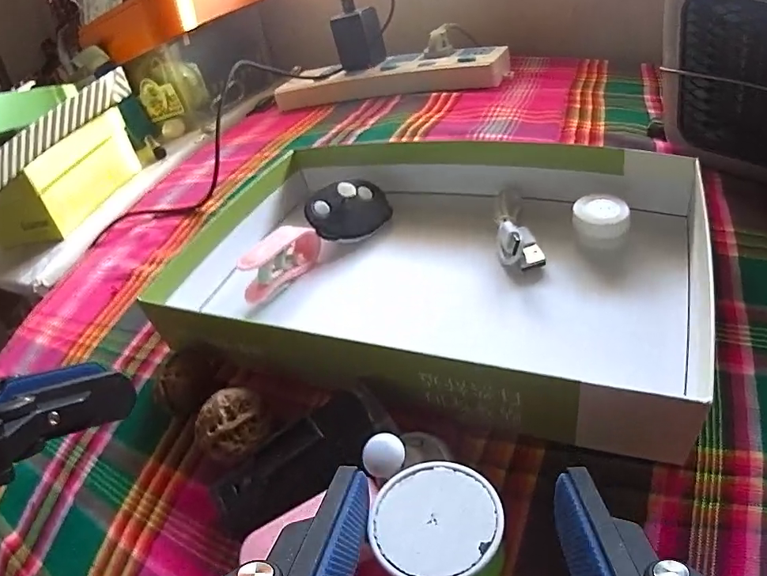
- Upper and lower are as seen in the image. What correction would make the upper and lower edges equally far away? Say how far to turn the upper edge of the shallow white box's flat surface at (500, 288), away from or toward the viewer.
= Turn it 48° toward the viewer.
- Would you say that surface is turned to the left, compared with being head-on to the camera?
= Yep.
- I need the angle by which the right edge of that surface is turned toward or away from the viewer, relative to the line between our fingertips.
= 9° toward the viewer.
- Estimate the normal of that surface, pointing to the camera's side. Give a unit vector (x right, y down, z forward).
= [-0.26, -0.73, -0.63]
